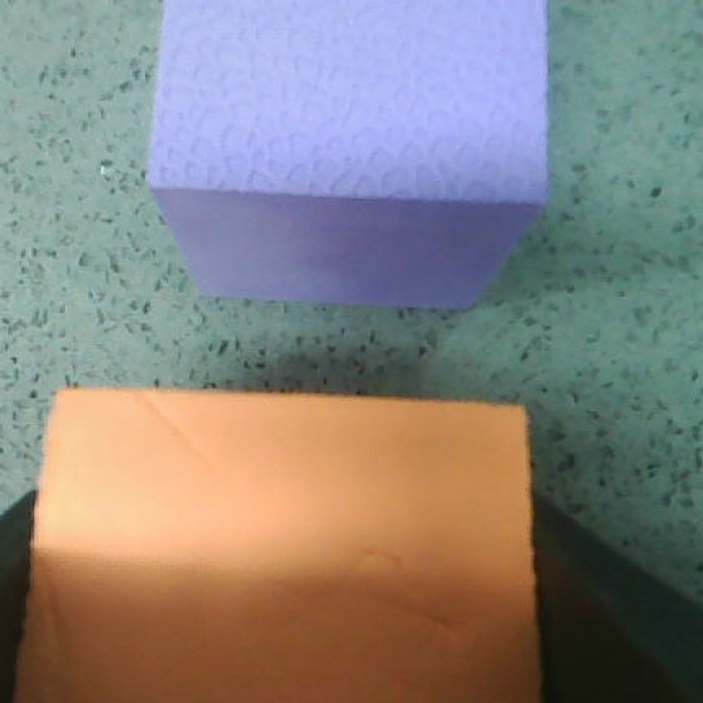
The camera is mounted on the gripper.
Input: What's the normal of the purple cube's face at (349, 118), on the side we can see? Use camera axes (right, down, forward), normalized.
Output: (0.03, -0.23, -0.97)
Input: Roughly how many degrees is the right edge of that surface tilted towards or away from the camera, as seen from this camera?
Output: away by 1°
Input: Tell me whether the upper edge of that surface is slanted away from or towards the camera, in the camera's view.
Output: away
